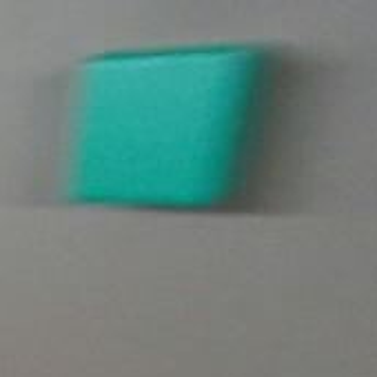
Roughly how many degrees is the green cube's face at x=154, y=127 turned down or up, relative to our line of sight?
2° down.
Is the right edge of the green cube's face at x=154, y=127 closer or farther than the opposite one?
Closer.
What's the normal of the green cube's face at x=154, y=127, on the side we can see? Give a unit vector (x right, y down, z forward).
(-0.17, 0.09, -0.98)
